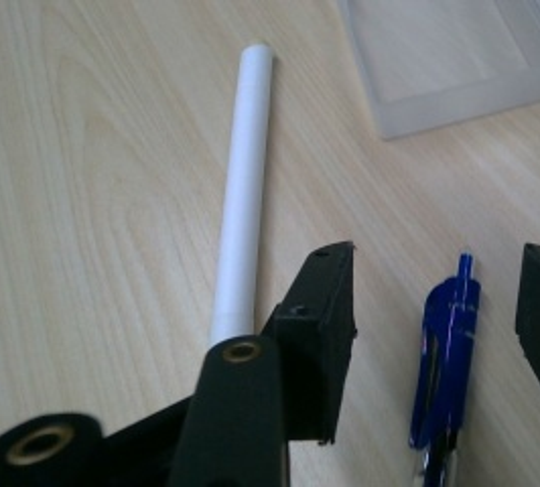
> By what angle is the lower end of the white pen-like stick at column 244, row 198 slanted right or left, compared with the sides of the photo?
left by 5°
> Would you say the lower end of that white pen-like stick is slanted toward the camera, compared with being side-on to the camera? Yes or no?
yes
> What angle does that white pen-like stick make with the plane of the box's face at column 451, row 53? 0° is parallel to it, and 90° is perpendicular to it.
1°
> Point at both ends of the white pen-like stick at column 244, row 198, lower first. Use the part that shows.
column 230, row 346 and column 259, row 44
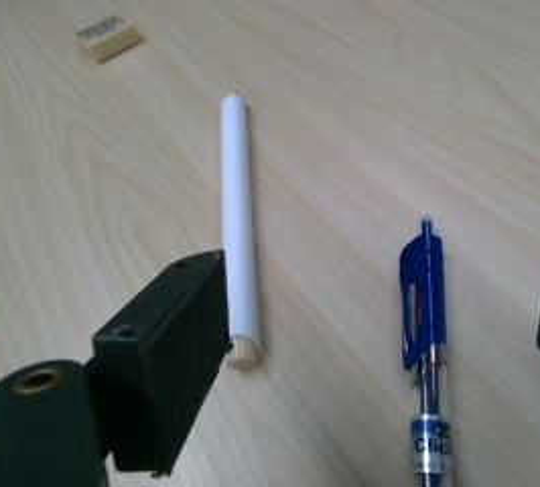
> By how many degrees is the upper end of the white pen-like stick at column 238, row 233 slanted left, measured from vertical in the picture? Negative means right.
3
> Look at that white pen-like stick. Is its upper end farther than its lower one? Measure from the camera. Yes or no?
yes
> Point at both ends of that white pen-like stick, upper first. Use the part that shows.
column 231, row 94 and column 245, row 369
